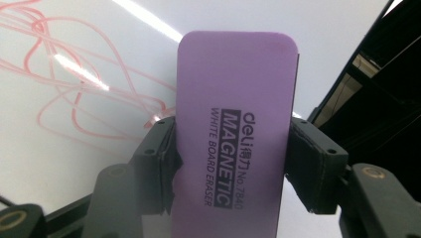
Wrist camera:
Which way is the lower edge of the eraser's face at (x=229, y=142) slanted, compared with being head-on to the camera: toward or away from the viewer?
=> Away
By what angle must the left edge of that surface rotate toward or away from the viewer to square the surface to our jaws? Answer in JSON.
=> {"turn": "toward", "degrees": 8}
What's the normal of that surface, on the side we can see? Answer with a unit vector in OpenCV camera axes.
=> x=-0.14, y=0.13, z=-0.98
